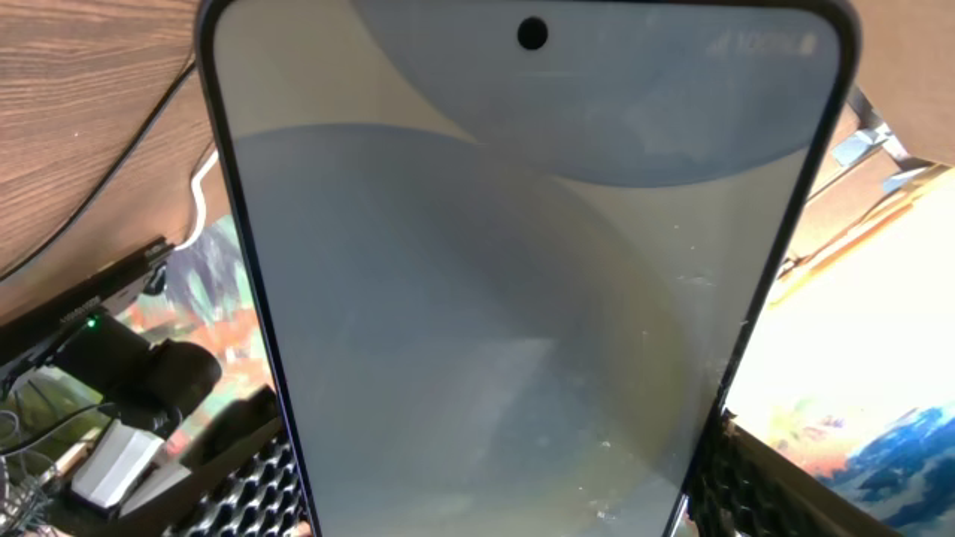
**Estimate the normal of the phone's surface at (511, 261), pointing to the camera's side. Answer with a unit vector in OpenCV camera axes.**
[-0.02, 0.46, -0.89]

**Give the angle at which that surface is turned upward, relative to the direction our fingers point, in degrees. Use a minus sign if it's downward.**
-1

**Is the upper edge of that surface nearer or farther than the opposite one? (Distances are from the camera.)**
nearer

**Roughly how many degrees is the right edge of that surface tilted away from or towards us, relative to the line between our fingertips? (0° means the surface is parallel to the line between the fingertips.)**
1 degree towards

